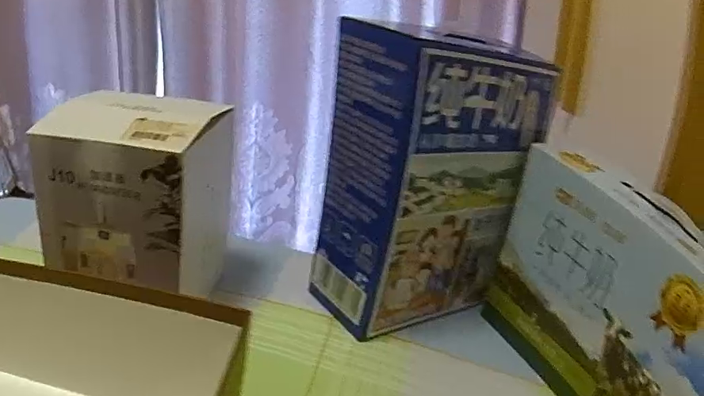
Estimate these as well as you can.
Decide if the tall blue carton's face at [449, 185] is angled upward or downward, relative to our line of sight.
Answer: downward
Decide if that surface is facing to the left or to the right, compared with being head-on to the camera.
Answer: to the right
